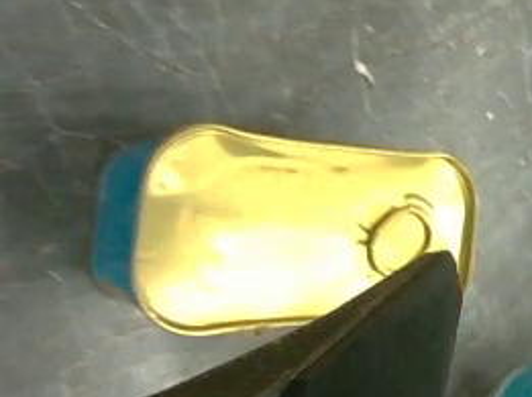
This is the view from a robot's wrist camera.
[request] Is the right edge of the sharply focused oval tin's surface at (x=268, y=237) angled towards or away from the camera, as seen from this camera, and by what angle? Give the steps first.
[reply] Normal (right, down, forward): (0.39, 0.06, -0.92)
Result: 23 deg away
